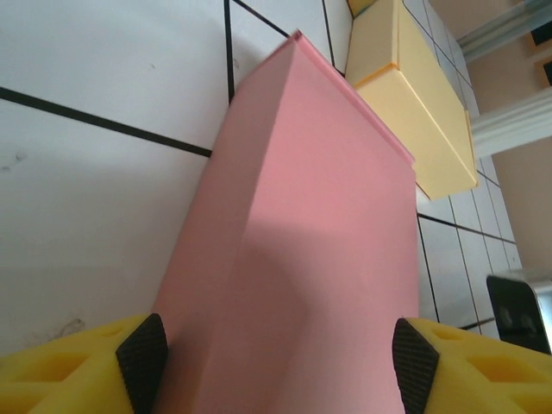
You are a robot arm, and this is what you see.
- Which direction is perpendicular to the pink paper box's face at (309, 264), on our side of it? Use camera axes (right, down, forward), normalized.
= [0.70, -0.25, -0.67]
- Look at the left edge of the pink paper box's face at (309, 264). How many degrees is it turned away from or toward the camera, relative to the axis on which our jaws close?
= Toward the camera by 44°.
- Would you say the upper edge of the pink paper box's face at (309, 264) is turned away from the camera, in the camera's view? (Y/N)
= Y
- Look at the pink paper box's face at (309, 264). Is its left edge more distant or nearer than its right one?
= Nearer.
